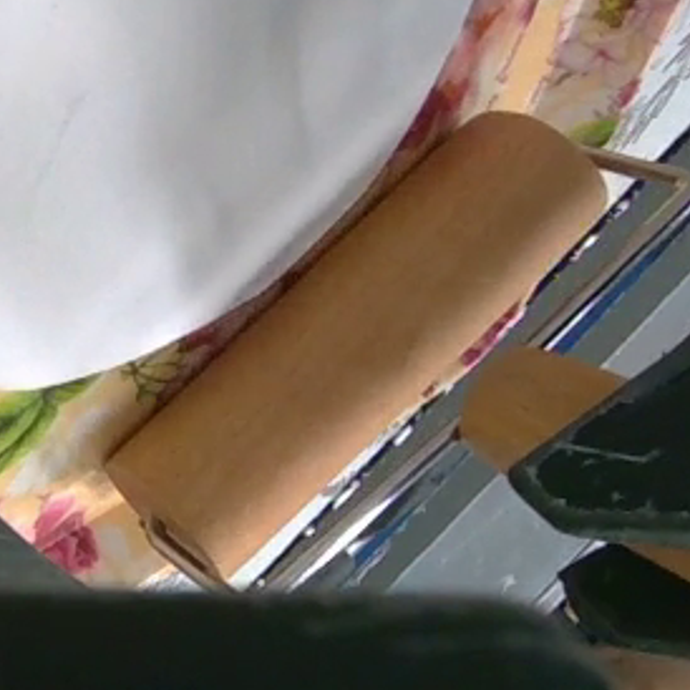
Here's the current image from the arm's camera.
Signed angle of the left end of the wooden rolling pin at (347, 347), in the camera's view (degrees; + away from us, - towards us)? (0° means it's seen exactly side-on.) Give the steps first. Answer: Ends: left (155, 535); right (561, 135)
Axis, right to left (right, down, forward): (-0.64, 0.69, -0.34)
Result: -21
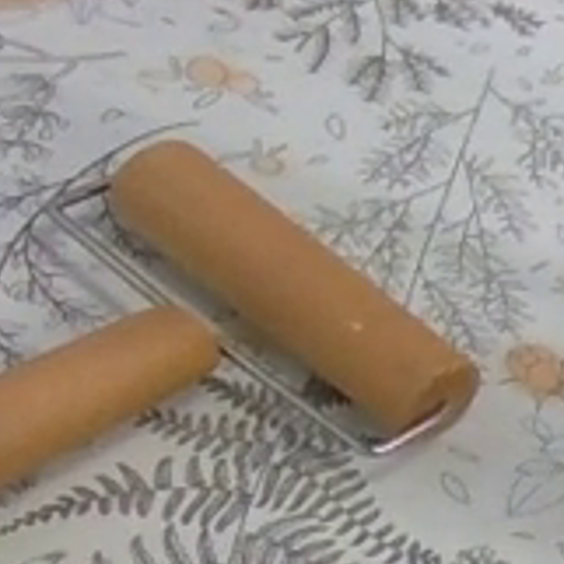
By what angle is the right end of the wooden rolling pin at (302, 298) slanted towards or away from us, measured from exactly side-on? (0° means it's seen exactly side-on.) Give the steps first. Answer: Ends: right (456, 419); left (125, 161)
Axis, left to right (right, down, forward): (0.64, 0.56, -0.53)
Result: Towards by 31°.
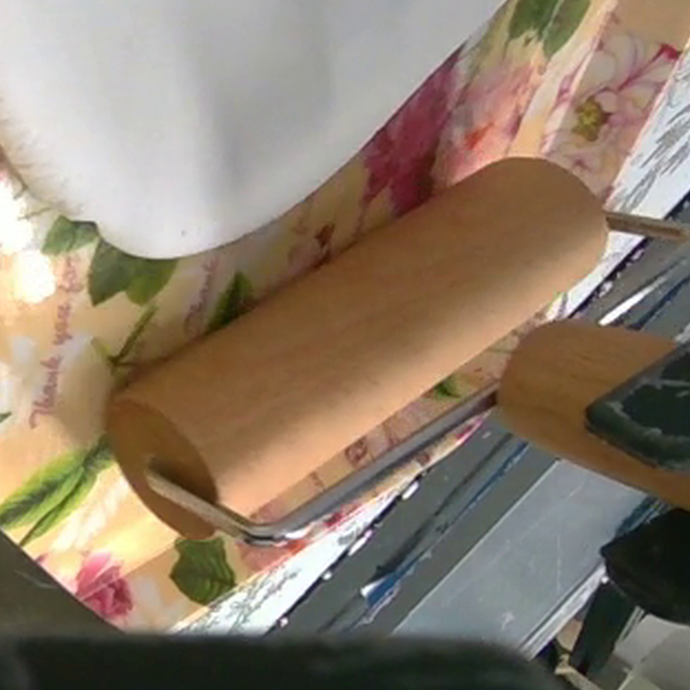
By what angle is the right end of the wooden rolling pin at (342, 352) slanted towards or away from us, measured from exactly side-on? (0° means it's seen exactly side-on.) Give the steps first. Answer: Ends: right (586, 188); left (135, 490)
Axis, left to right (right, down, forward): (0.65, -0.47, 0.60)
Result: Away by 39°.
